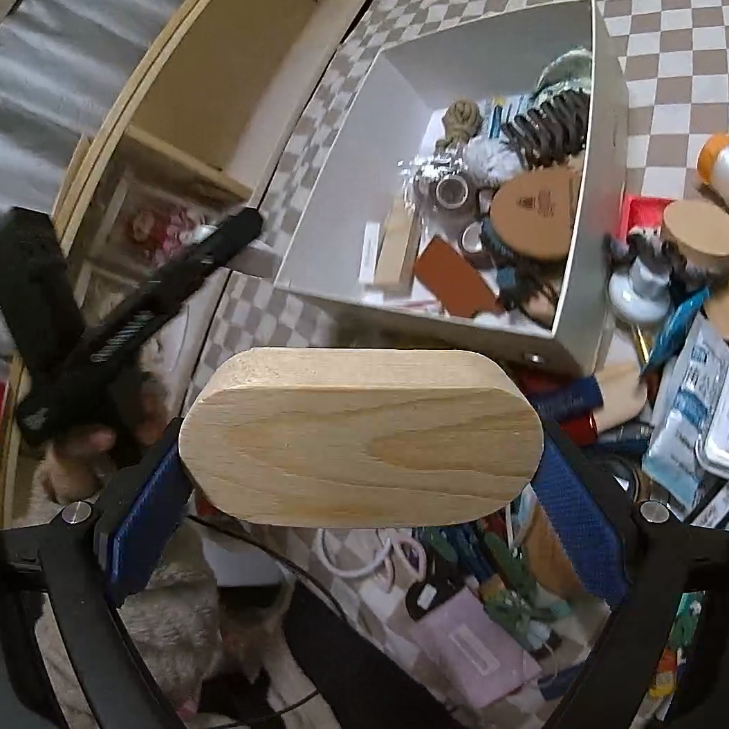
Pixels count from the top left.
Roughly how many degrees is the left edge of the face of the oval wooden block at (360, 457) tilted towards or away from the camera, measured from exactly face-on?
1 degree towards
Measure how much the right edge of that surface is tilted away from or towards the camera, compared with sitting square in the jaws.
2 degrees away
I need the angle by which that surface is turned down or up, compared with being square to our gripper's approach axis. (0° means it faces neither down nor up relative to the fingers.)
4 degrees down
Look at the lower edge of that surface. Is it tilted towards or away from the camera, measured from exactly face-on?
away
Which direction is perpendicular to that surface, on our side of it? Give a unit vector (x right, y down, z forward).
[0.03, 0.44, -0.90]
